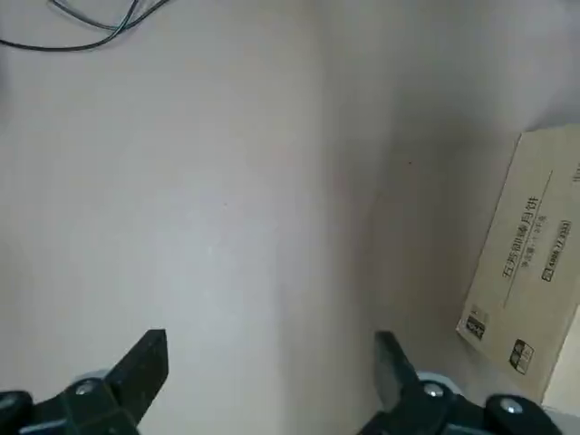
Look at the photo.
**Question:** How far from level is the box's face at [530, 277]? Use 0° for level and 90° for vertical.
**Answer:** 87 deg.

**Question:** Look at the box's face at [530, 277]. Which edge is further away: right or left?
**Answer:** The left edge.

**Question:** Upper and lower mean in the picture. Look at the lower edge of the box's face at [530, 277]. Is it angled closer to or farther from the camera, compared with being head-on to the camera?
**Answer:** Closer to the camera.

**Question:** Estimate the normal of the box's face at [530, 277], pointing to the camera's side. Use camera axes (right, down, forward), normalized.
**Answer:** (-0.97, -0.25, 0.01)

